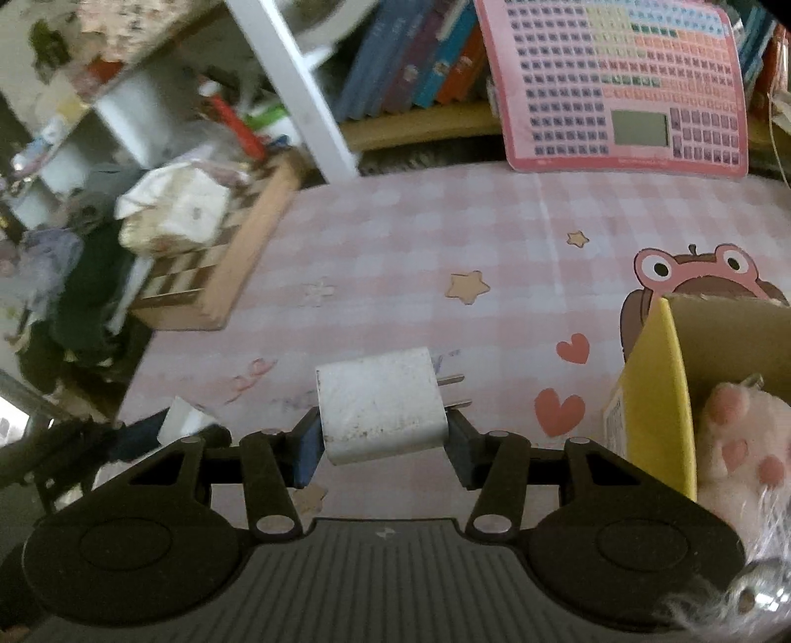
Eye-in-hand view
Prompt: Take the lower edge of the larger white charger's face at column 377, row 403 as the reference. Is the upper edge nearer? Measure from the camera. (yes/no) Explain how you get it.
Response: Normal (right, down, forward): x=-0.05, y=-0.61, z=-0.79
Result: No.

